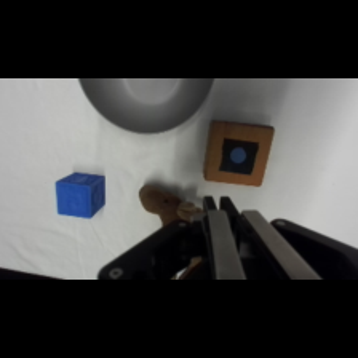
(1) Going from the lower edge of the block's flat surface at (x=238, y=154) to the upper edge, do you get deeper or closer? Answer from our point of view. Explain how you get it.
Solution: Normal (right, down, forward): [-0.08, 0.33, -0.94]
Result: Closer
